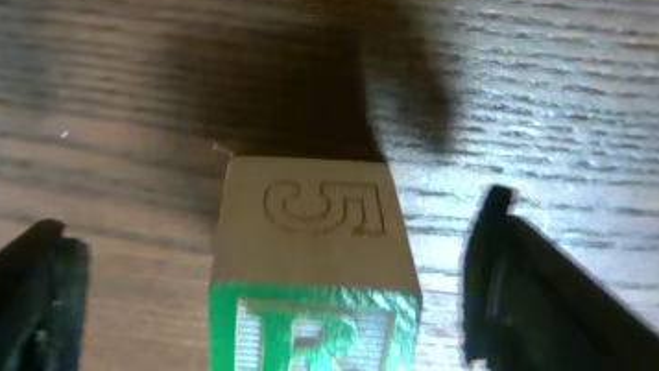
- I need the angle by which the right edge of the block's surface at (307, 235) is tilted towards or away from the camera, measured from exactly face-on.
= away by 6°
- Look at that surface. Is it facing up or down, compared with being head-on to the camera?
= up
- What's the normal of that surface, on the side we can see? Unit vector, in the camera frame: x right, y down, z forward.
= [0.09, -0.78, -0.62]
